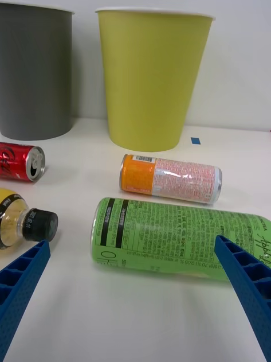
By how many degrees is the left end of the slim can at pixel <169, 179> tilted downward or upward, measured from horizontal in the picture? up by 10°
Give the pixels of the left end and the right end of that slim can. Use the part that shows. <120, 171> and <220, 188>
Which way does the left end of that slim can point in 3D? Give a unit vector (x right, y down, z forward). x=-0.98, y=-0.17, z=0.13
